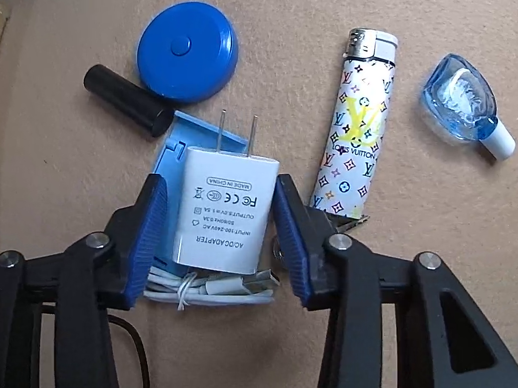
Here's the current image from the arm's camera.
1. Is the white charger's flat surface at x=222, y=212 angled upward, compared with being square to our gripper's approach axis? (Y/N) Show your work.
Normal (right, down, forward): x=0.03, y=0.18, z=-0.98
Fingers: x=-0.12, y=-0.53, z=0.84
Result: Y
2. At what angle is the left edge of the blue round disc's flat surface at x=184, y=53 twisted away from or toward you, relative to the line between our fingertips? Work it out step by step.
Normal (right, down, forward): x=-0.14, y=0.11, z=-0.98
Line between the fingertips: x=0.99, y=-0.02, z=0.13
Result: 16° away from me.
